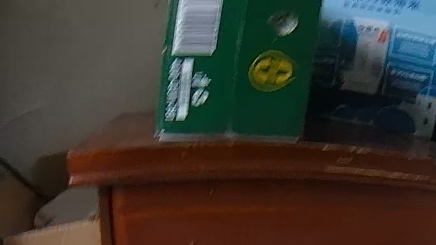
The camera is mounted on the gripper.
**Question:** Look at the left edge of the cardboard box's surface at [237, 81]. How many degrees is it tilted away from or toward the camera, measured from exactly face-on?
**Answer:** toward the camera by 3 degrees

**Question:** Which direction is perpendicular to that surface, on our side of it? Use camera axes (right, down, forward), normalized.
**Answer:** x=0.02, y=0.09, z=-1.00

